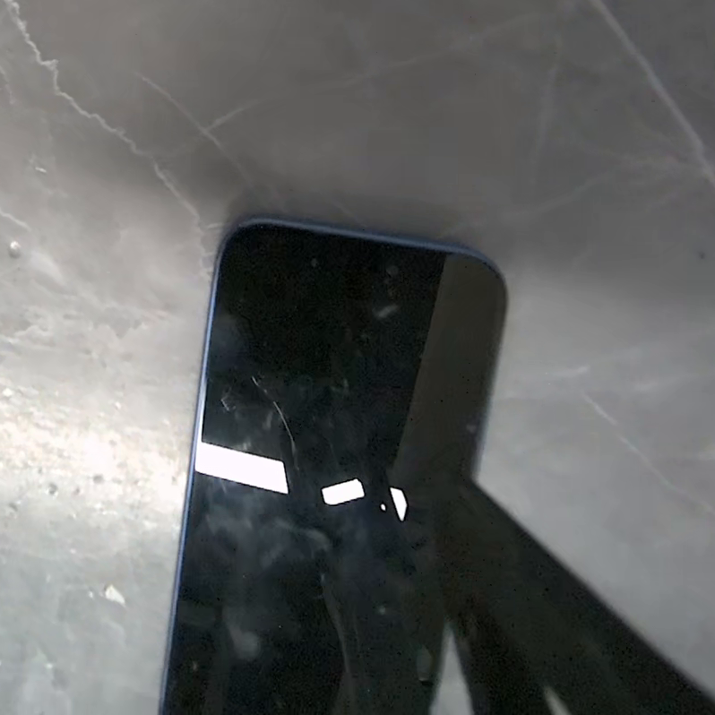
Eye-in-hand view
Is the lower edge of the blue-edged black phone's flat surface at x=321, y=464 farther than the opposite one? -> Yes
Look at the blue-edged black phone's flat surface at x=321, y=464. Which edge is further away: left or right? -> The right edge
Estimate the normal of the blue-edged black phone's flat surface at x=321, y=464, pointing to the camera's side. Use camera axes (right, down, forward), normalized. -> x=0.20, y=0.36, z=-0.91
